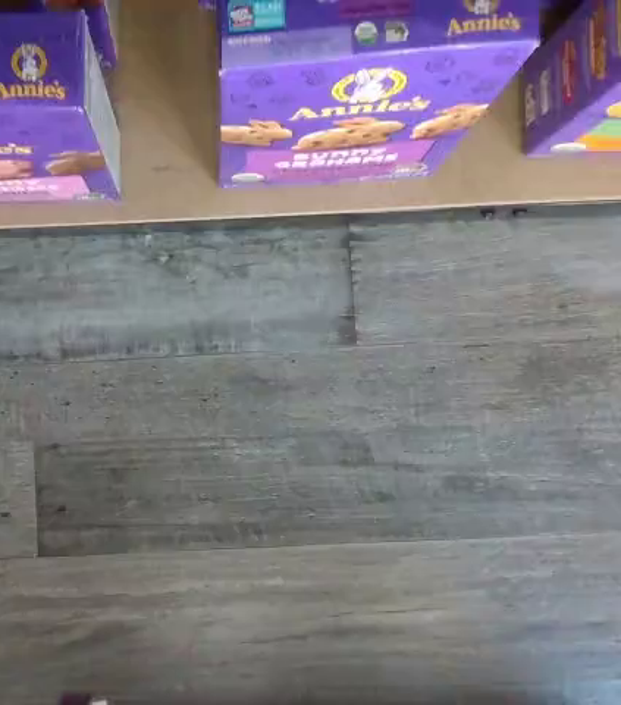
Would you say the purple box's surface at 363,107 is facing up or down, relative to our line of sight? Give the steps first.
Normal (right, down, forward): [0.07, 0.99, -0.09]
Result: down
